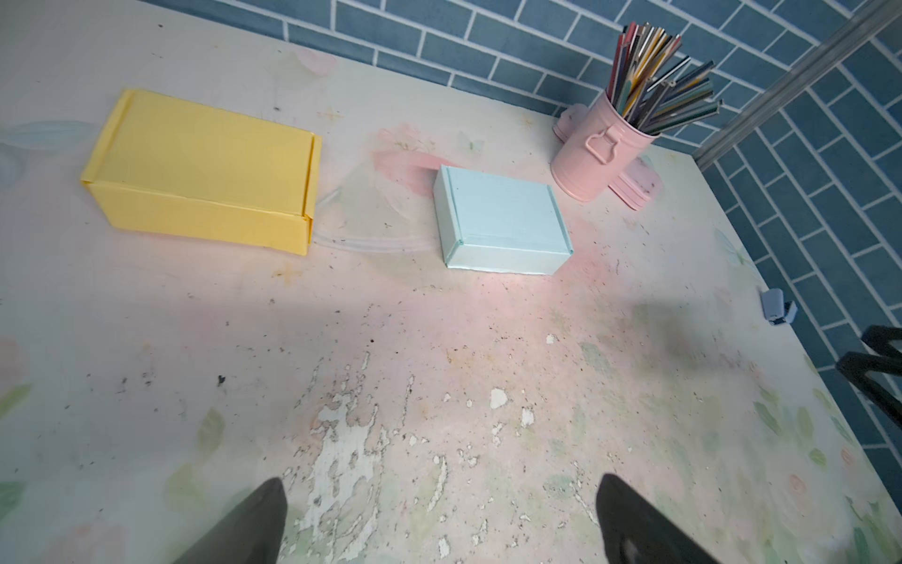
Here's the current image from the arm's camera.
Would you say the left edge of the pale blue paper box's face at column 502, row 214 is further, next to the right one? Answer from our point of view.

No.

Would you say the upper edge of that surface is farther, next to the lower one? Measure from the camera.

Yes.

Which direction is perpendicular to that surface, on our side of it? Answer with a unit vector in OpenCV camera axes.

x=0.36, y=-0.48, z=-0.80

